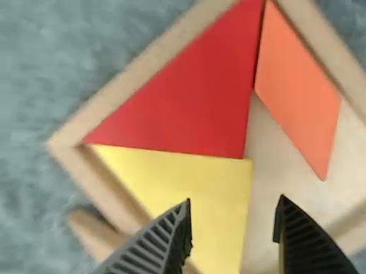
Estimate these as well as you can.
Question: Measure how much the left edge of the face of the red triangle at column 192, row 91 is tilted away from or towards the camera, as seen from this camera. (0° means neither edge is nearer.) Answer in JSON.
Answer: {"direction": "away", "degrees": 7}

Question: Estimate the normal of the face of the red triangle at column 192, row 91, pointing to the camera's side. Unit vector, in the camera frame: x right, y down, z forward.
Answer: x=-0.15, y=0.20, z=-0.97

